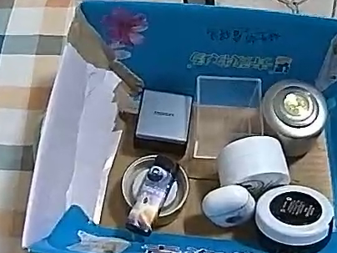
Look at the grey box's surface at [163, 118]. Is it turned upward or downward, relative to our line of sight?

up

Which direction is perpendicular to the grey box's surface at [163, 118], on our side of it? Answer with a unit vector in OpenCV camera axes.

(0.04, -0.44, -0.90)

